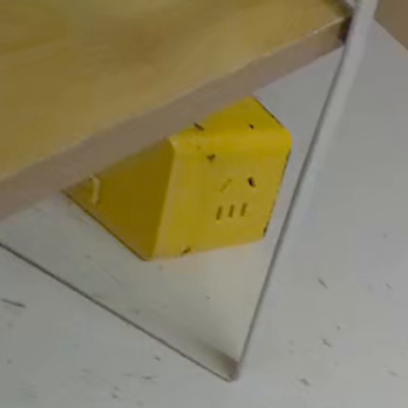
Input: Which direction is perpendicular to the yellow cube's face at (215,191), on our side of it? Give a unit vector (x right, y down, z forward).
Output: [0.62, 0.57, -0.53]
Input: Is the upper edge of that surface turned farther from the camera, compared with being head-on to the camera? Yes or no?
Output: No.
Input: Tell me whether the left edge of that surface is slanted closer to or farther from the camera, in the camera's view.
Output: Closer to the camera.
